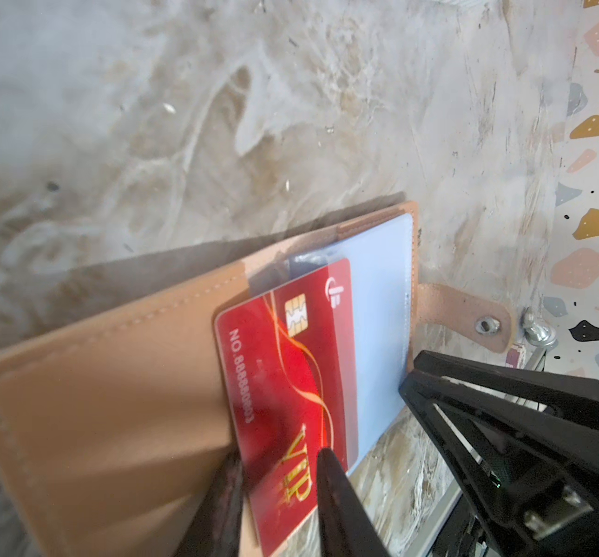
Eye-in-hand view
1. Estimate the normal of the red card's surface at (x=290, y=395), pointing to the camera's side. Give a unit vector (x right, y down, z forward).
(0.69, 0.12, -0.71)
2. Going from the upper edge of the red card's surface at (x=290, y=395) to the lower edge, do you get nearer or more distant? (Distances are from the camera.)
More distant
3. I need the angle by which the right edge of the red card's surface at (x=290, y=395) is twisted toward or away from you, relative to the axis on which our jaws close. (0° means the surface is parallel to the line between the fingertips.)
40° away
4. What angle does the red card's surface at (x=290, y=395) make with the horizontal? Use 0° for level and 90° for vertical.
2°
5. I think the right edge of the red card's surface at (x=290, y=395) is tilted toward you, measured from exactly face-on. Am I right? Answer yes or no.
No
